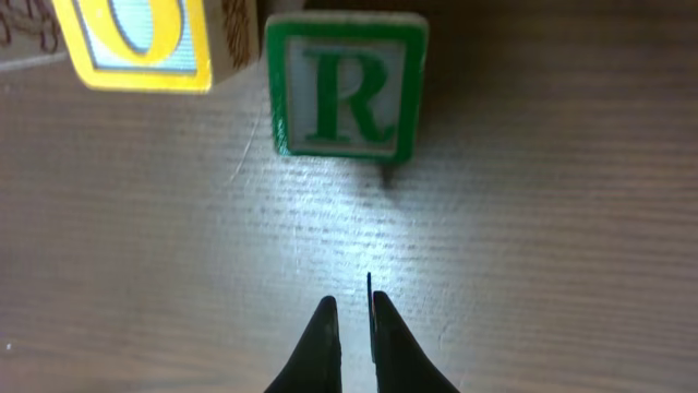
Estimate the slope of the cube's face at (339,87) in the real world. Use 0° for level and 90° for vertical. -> 3°
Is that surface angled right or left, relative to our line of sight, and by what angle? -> left by 5°
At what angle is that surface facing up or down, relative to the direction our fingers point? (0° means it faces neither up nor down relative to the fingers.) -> down by 7°
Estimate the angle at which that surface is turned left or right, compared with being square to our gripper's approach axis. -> left by 4°
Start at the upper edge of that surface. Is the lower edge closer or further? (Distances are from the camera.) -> further
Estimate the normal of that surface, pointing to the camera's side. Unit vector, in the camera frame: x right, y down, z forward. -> x=-0.07, y=0.52, z=-0.85
